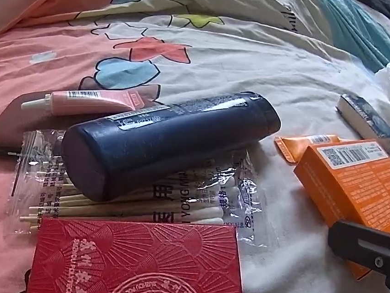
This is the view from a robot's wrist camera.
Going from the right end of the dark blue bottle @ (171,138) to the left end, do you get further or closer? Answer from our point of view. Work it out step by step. Ends: left (67,173); right (276,109)
Axis, right to left (right, down, forward): x=-0.67, y=0.24, z=-0.71
Result: Closer
